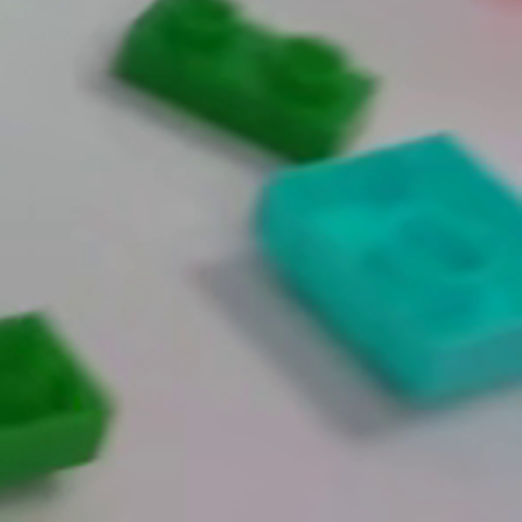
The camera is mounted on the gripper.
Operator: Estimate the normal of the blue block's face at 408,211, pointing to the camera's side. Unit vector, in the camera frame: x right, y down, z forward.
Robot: [0.23, -0.70, -0.68]
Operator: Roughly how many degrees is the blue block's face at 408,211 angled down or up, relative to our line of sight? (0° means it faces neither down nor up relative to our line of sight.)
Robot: Up by 48°
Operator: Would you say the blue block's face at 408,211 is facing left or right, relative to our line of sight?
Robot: Right
